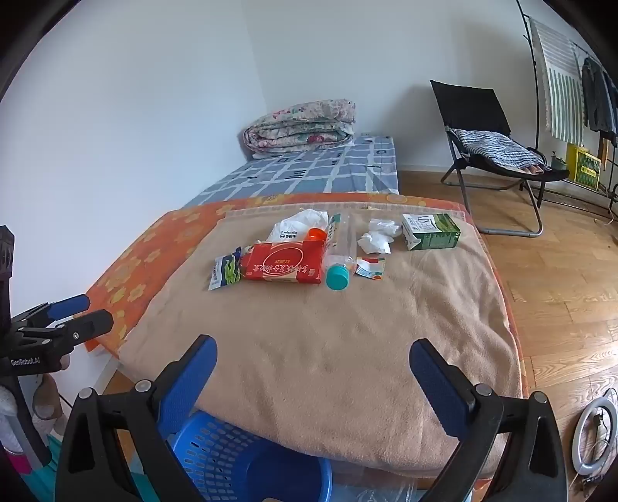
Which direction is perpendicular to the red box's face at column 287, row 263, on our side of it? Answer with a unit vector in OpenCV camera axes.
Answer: (-0.23, -0.56, -0.79)
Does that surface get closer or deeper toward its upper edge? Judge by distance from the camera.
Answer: Deeper.
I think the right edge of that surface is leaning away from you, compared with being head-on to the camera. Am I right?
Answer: No.
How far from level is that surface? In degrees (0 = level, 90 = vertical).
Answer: 17 degrees.
